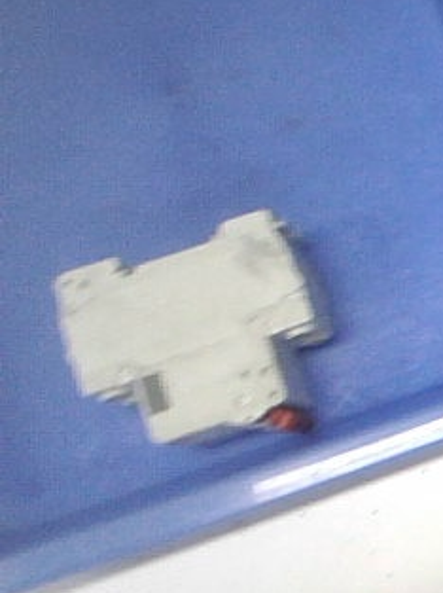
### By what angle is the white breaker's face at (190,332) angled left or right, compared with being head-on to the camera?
left by 21°

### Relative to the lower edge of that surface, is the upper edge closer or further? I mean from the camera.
further

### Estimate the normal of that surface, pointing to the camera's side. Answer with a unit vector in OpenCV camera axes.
[-0.33, -0.19, -0.92]

